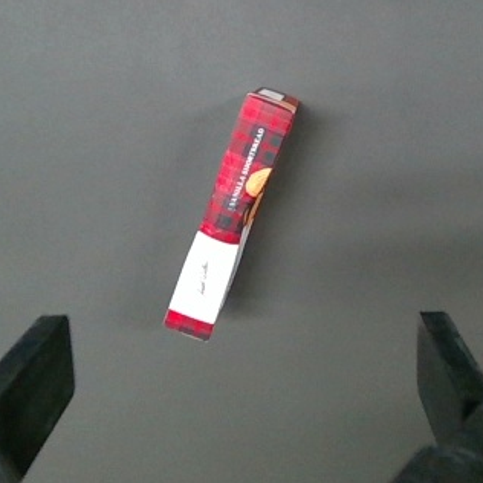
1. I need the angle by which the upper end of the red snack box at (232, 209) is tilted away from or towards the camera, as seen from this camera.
towards by 16 degrees
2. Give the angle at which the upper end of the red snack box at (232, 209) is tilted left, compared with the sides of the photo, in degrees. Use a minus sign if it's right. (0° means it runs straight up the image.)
-21
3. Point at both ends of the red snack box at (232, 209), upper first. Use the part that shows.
(276, 92) and (184, 333)
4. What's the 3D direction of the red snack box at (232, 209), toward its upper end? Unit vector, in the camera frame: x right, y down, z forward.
(0.34, -0.89, -0.31)
